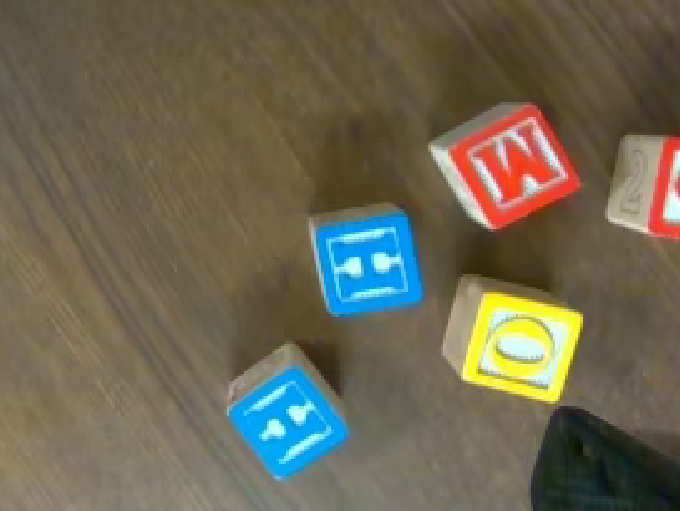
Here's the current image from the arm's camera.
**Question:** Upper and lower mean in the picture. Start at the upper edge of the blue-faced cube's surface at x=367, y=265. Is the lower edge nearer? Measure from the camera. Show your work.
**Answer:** Normal (right, down, forward): [0.09, 0.17, -0.98]
Result: nope

